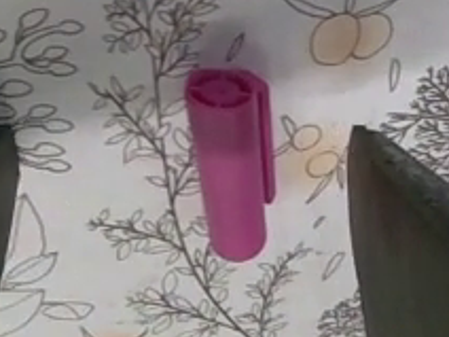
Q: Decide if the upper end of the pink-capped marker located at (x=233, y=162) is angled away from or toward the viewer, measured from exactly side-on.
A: Toward
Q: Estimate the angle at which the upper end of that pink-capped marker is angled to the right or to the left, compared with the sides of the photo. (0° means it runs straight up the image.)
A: Left by 3°
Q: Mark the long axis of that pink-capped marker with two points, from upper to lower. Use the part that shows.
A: (x=228, y=66) and (x=239, y=261)
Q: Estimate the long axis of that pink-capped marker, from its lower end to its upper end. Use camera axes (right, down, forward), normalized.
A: [-0.05, -0.70, -0.71]
